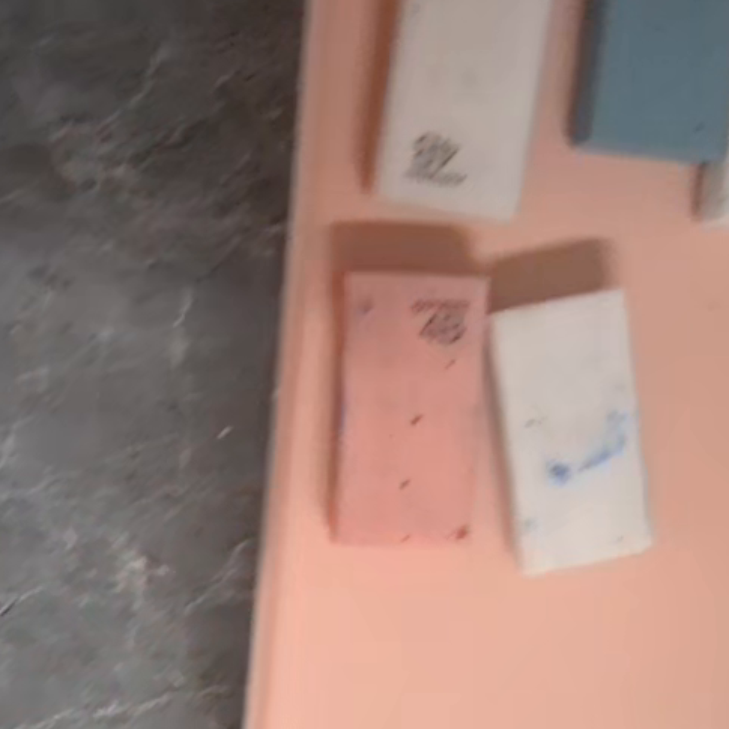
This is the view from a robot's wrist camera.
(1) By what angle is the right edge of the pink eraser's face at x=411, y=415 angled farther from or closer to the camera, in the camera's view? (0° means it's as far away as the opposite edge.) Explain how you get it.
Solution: Normal (right, down, forward): [0.15, 0.11, -0.98]
Result: 11 deg farther
